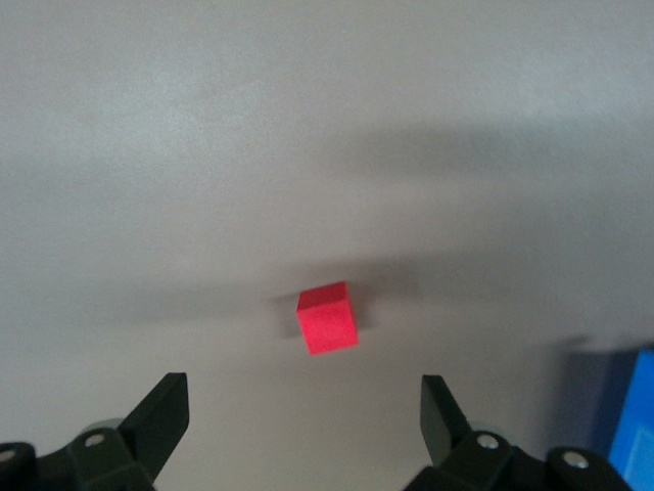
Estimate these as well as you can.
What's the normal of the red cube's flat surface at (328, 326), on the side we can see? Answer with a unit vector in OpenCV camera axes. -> (-0.04, 0.21, -0.98)
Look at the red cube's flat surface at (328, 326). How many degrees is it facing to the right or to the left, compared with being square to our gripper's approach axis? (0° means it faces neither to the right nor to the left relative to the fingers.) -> Left by 2°.
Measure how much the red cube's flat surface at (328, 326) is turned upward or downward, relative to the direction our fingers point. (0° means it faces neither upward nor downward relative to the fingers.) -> Down by 8°.
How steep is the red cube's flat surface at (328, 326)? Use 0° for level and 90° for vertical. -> 4°.
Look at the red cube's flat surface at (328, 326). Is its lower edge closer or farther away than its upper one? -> Farther away.
